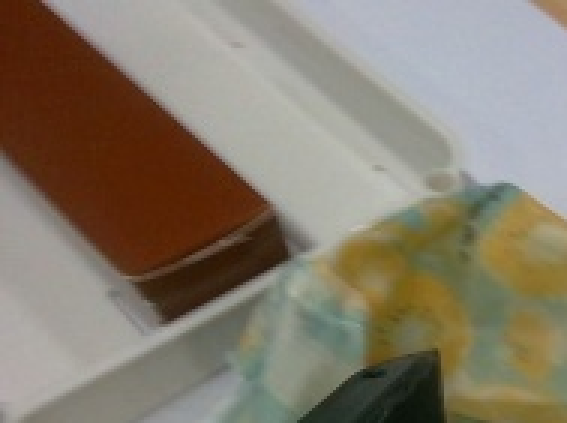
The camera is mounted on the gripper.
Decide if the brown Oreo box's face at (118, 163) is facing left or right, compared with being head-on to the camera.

left

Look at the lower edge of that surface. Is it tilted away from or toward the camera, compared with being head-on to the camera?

toward

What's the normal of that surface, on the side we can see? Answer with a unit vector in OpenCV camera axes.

(-0.19, -0.69, -0.70)

